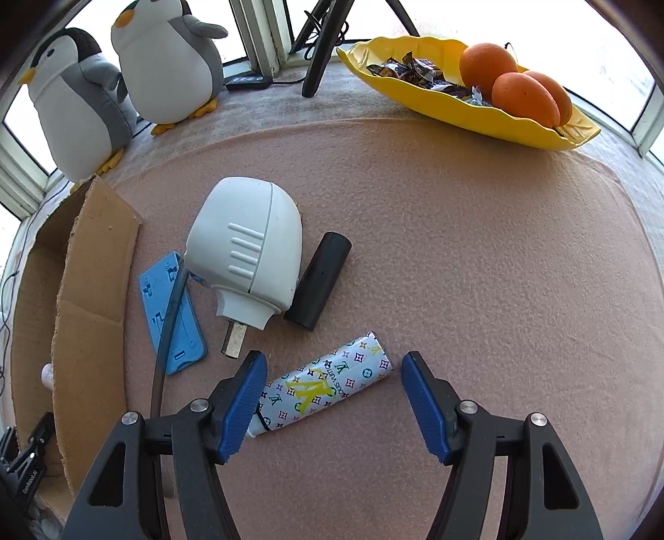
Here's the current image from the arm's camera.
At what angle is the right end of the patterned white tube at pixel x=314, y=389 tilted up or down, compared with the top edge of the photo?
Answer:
29° up
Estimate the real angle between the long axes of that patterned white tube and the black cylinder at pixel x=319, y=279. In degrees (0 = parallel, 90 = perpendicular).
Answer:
37°
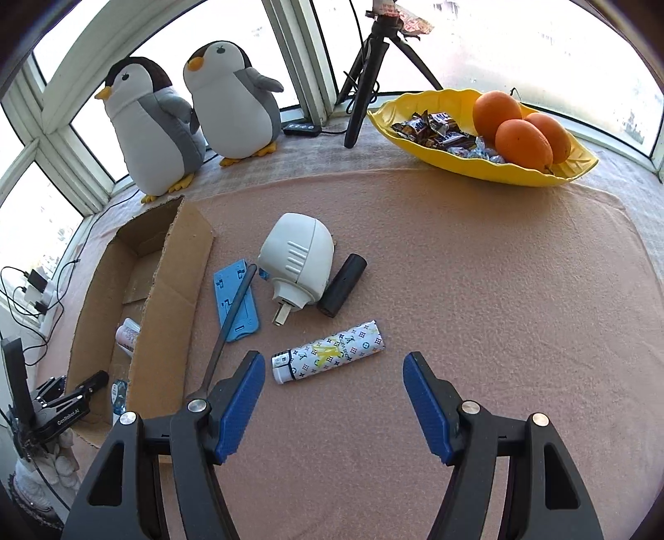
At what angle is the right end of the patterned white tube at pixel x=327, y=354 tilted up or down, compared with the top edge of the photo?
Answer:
19° up
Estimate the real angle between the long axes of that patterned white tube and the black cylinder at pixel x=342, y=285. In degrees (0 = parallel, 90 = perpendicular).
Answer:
43°
